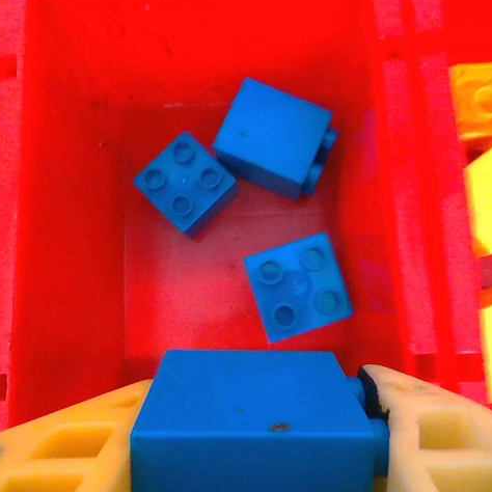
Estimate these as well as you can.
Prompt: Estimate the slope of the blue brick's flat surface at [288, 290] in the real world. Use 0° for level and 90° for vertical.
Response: 2 degrees

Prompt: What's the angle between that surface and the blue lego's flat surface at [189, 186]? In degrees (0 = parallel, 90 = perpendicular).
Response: 4 degrees

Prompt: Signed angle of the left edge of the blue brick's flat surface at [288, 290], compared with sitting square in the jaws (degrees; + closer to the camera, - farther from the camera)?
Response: 2

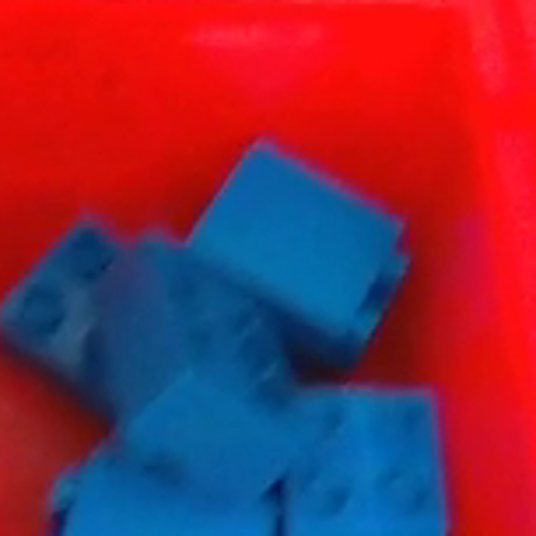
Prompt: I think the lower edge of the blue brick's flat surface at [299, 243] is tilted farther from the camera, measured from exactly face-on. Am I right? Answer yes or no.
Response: no

